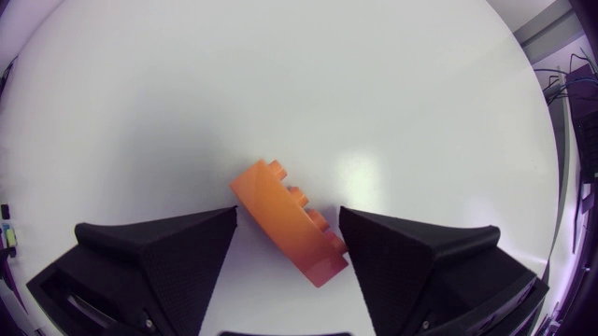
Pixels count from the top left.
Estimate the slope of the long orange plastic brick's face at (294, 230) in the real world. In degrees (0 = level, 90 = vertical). 3 deg.
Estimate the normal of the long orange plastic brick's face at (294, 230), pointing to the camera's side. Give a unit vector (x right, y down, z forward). [0.08, 0.00, -1.00]
